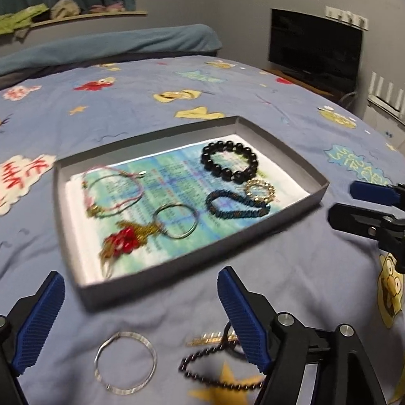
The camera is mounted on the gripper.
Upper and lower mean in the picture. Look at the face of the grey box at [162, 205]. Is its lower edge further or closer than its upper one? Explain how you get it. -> Normal (right, down, forward): [0.10, -0.72, -0.68]
Result: closer
